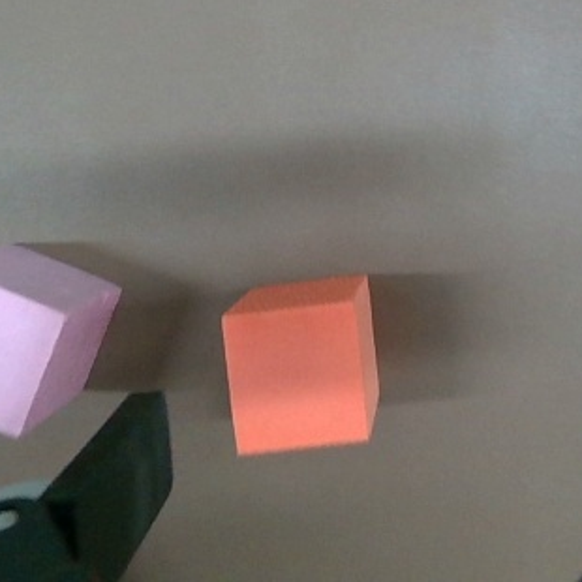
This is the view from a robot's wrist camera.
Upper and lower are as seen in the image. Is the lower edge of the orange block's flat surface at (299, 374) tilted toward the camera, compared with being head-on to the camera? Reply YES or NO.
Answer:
NO
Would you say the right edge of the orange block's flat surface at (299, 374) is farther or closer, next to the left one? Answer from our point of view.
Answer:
closer
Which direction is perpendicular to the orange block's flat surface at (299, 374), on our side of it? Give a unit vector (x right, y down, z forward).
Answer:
[-0.20, 0.20, -0.96]
